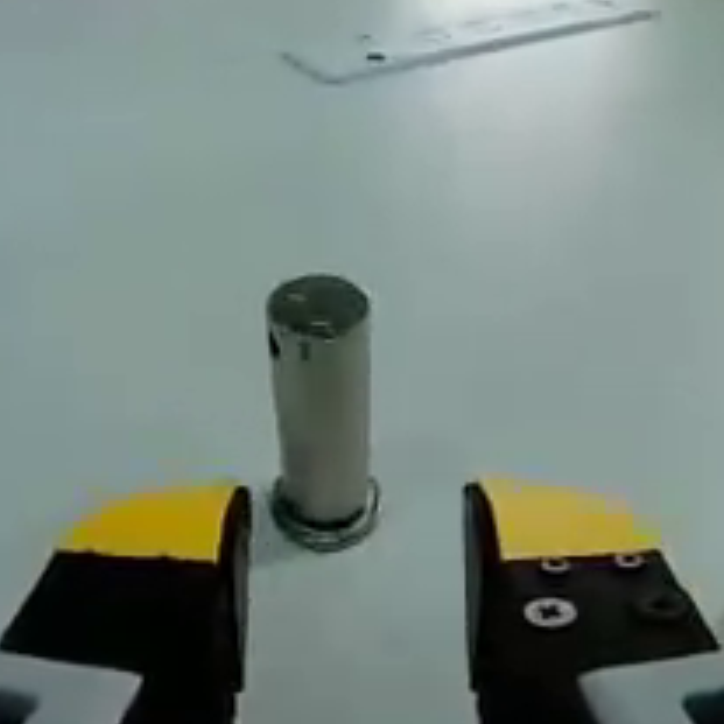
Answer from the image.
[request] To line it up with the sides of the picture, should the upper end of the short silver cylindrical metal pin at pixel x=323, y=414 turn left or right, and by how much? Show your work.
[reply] Ends: upper x=319, y=277; lower x=328, y=550
Result: Turn it right by 2°
